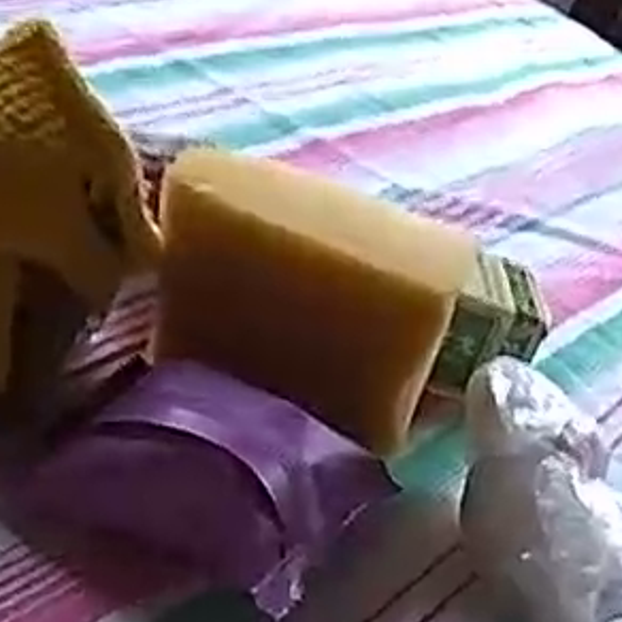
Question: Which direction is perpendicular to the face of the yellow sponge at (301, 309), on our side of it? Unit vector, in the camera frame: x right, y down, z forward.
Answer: (-0.16, 0.46, -0.87)

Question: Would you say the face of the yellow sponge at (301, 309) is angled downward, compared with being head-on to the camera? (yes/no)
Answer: Yes.

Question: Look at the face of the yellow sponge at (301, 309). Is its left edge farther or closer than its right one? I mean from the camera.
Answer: Farther.

